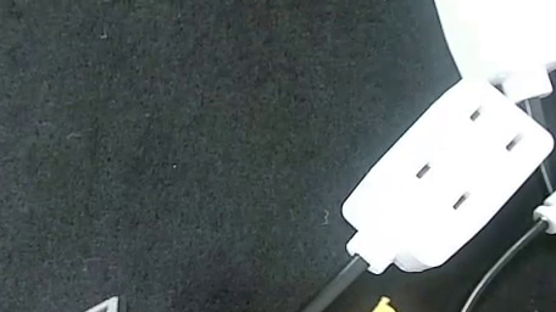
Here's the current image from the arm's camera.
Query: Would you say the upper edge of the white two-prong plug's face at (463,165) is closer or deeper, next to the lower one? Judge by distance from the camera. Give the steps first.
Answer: Normal (right, down, forward): (0.14, -0.28, -0.95)
Result: deeper
